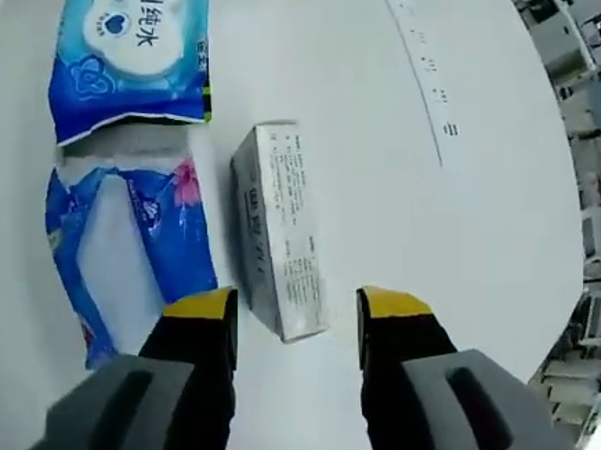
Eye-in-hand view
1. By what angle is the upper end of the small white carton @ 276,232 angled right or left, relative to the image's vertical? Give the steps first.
Ends: upper 263,122; lower 292,340
Result: left by 8°
